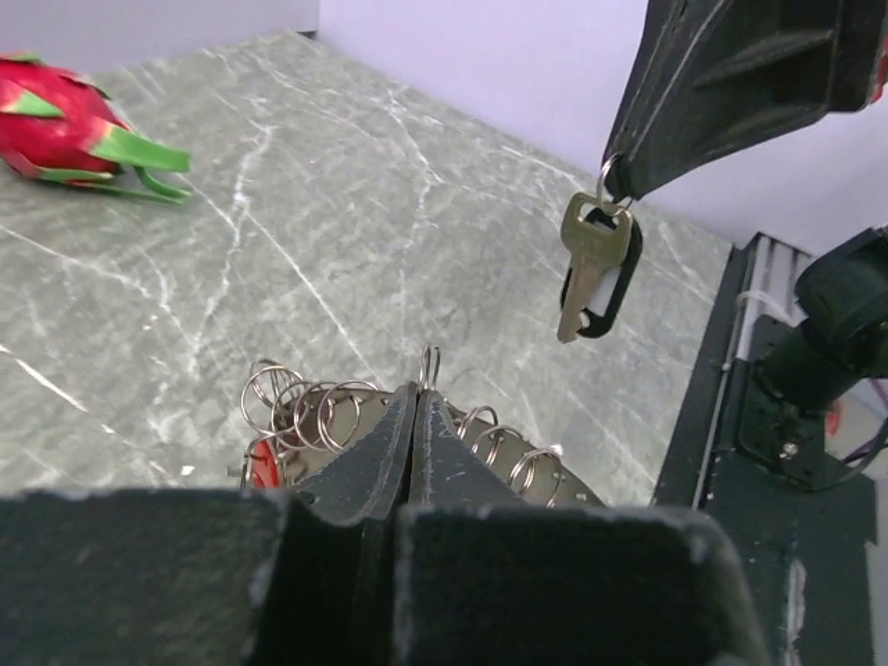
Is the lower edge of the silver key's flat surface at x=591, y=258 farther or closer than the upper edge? farther
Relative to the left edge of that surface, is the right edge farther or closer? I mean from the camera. closer
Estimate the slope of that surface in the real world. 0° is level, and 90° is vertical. 78°
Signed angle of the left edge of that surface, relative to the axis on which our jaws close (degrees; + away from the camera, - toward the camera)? 33
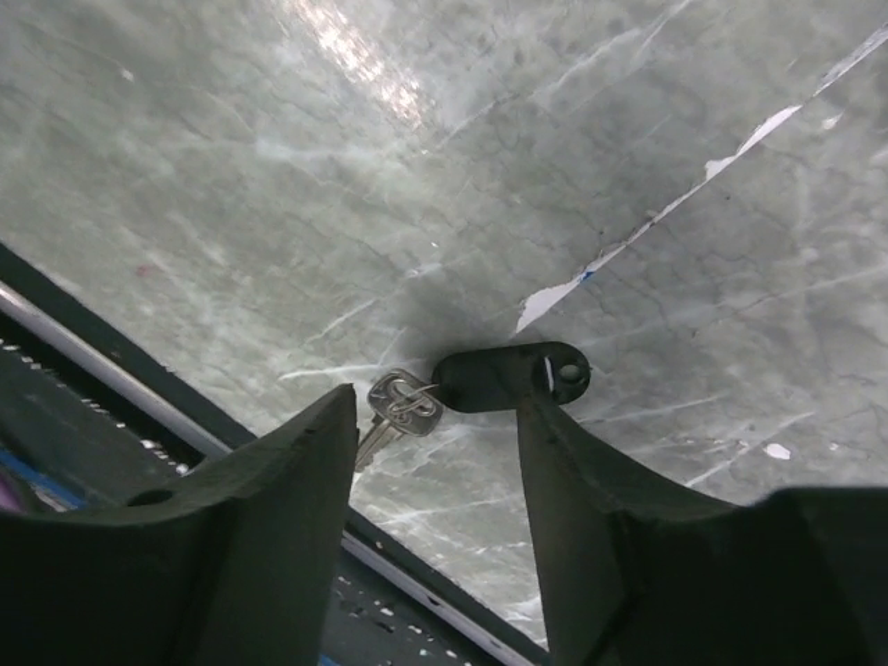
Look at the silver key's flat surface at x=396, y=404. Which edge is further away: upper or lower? lower
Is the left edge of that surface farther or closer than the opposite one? farther
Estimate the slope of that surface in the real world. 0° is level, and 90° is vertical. 2°
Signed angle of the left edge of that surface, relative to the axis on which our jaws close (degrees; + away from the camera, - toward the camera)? 11
